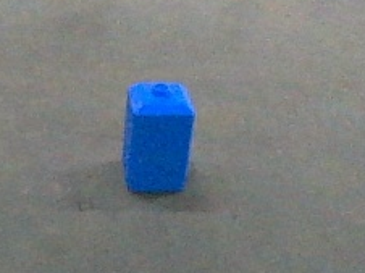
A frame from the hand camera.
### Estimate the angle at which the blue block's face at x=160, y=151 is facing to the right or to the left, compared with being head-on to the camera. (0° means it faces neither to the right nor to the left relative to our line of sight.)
10° right

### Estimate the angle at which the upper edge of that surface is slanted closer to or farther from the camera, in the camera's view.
31° closer

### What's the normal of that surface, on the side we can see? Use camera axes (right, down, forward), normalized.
[0.17, 0.49, -0.85]

